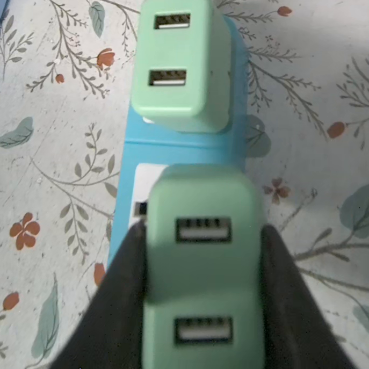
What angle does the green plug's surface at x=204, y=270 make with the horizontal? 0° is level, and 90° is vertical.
18°.
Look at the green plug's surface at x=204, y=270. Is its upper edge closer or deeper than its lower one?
Closer.
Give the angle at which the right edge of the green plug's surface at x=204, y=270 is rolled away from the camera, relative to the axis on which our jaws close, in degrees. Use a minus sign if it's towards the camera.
1
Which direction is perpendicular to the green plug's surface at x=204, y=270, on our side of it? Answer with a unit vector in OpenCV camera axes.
[-0.02, 0.14, -0.99]
